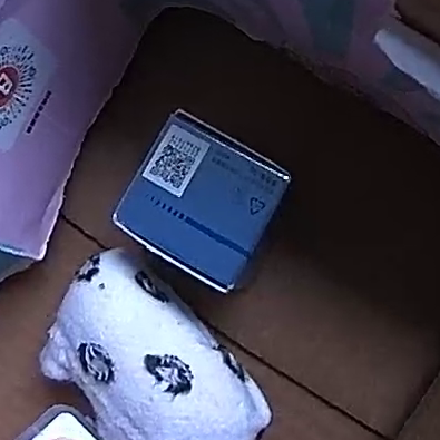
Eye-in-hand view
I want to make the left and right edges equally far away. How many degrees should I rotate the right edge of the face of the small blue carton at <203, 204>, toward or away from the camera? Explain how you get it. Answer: Normal (right, down, forward): (-0.19, -0.07, -0.98)
Result: Turn it 12 deg away from the camera
